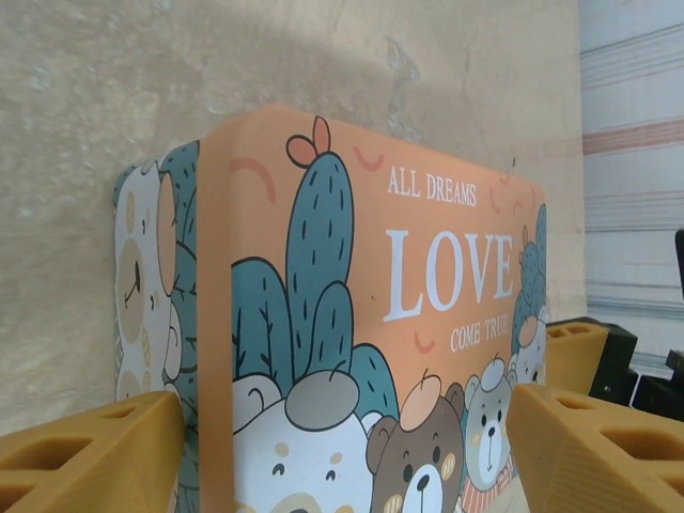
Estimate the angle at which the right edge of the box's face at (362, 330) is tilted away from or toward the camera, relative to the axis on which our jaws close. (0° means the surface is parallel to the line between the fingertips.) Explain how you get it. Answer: Normal (right, down, forward): (0.73, 0.02, -0.69)
Line between the fingertips: (1.00, 0.00, -0.01)
Result: away by 47°
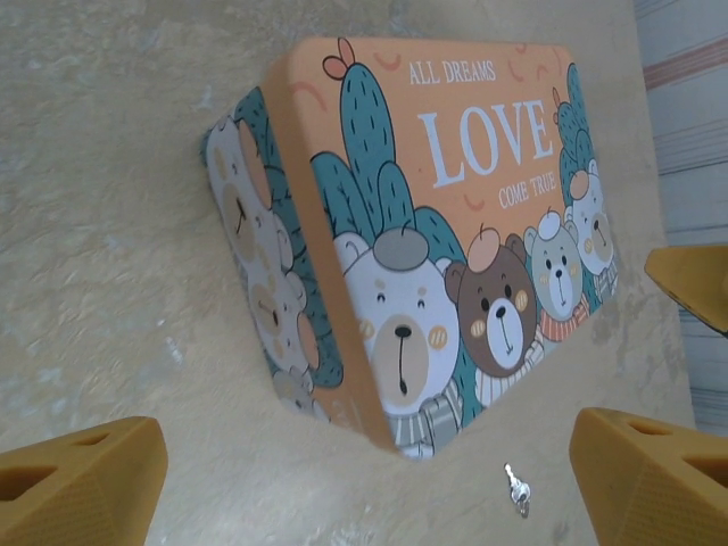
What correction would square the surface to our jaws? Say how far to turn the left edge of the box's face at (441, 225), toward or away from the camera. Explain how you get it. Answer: Normal (right, down, forward): (0.63, -0.06, -0.77)
Line between the fingertips: (1.00, 0.00, -0.01)
Result: turn it away from the camera by 40°
